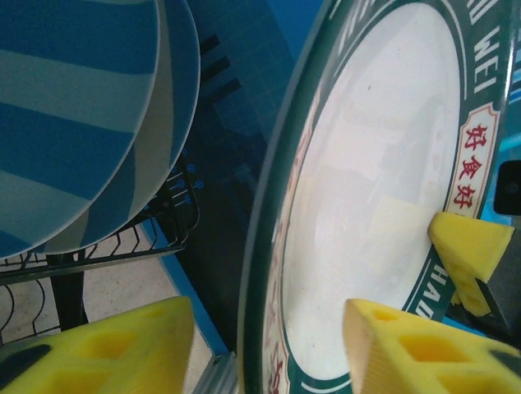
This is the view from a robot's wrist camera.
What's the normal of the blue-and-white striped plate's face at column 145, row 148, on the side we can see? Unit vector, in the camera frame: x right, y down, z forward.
(-0.28, -0.06, -0.96)
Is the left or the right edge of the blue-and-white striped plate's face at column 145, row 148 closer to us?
right
